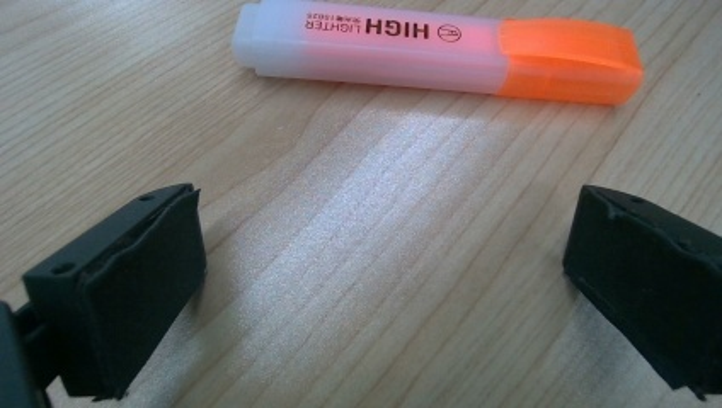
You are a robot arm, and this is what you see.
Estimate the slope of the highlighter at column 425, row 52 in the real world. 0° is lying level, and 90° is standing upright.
1°

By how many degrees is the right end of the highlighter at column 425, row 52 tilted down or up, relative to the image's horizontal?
4° down

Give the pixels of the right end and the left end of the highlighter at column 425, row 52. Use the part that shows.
column 645, row 69 and column 233, row 38

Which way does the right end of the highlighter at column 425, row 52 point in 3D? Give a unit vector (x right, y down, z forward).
(1.00, 0.07, 0.01)

